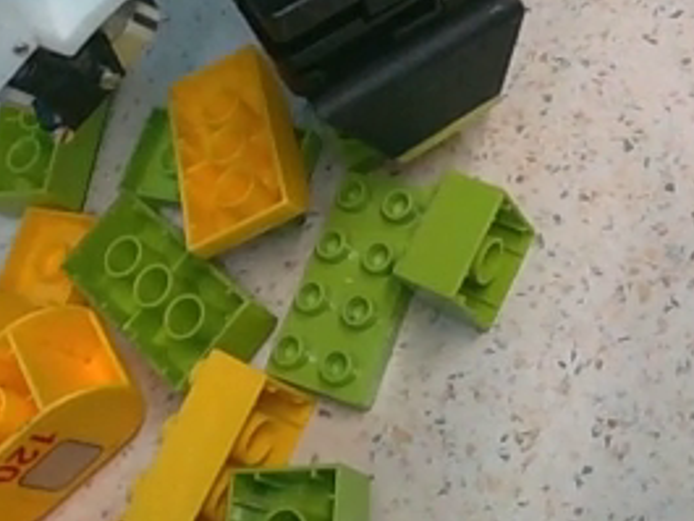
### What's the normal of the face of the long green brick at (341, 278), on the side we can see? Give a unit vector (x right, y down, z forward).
x=-0.37, y=-0.32, z=-0.87

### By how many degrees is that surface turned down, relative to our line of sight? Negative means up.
-19

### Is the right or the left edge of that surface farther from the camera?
left

